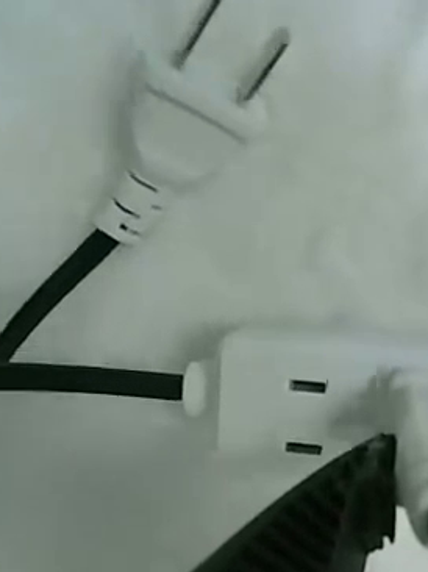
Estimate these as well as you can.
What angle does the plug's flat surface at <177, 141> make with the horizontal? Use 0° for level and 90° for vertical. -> 2°.
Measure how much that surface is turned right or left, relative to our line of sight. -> Left by 21°.
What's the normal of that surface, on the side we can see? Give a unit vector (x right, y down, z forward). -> [-0.32, 0.10, -0.94]
